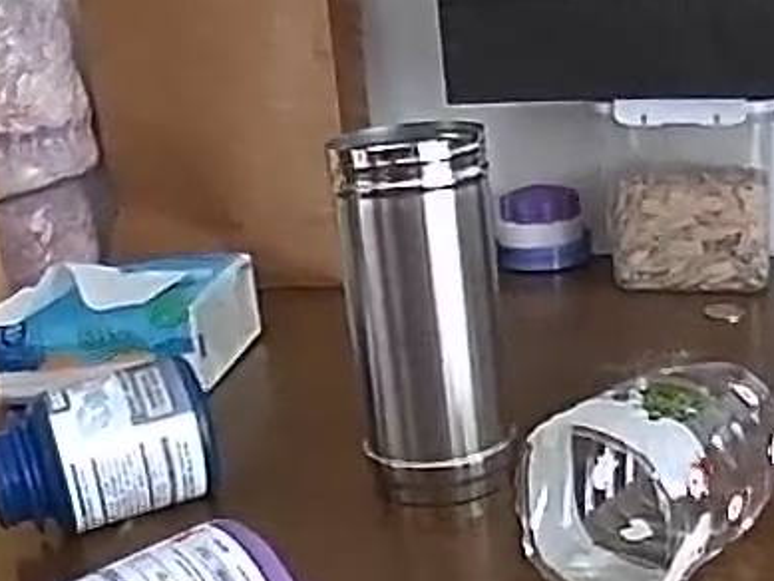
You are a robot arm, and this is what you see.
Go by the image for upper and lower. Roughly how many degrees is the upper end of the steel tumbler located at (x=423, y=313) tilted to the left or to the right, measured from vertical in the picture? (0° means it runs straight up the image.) 5 deg left.
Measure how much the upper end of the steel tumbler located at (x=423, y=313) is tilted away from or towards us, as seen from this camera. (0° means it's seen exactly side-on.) 17 deg towards.
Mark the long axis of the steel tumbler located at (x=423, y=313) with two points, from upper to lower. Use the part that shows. (x=406, y=122) and (x=441, y=504)
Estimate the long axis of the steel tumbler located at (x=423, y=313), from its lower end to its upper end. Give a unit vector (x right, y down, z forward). (-0.10, -0.96, -0.26)
